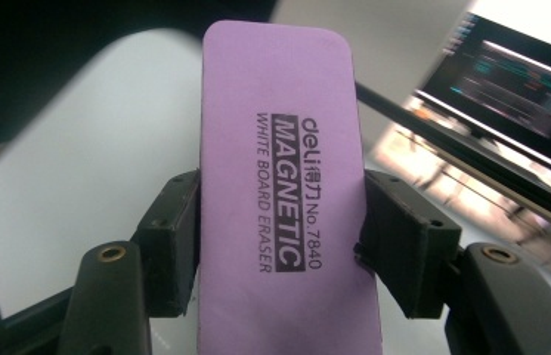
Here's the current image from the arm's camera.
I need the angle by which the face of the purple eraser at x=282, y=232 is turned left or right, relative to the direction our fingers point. right by 5 degrees
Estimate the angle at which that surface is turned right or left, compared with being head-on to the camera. right by 10 degrees
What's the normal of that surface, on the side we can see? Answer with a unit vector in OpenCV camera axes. [0.16, -0.19, -0.97]
